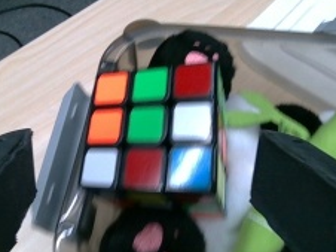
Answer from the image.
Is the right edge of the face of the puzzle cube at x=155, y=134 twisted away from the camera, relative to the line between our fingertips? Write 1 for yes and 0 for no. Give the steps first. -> Normal (right, down, forward): [-0.13, -0.45, -0.88]
Line between the fingertips: [0.99, 0.00, 0.16]
Result: 0
